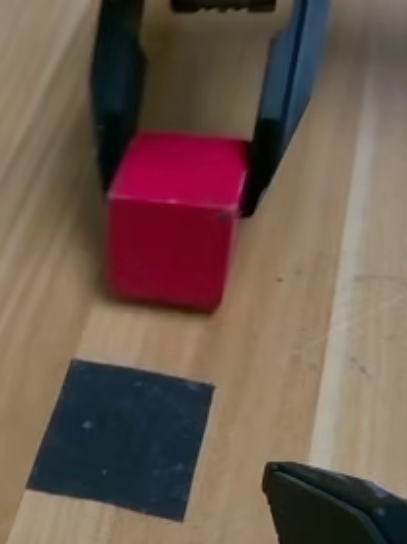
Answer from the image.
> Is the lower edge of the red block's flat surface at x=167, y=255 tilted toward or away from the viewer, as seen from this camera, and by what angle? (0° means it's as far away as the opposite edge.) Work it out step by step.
Normal (right, down, forward): x=-0.17, y=0.57, z=-0.80
Result: Away from the viewer by 35 degrees
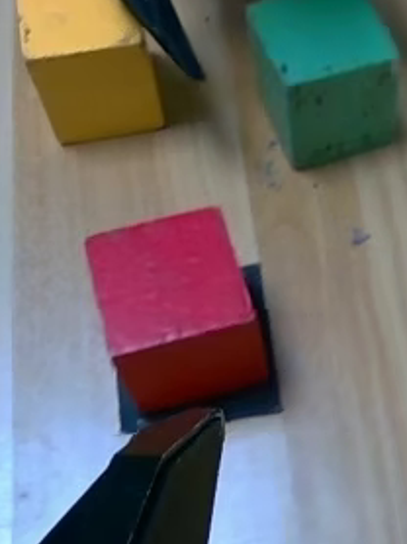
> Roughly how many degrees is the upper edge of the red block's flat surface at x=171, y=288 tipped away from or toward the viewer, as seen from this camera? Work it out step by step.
Normal (right, down, forward): x=-0.13, y=-0.56, z=-0.82
Result: Away from the viewer by 33 degrees
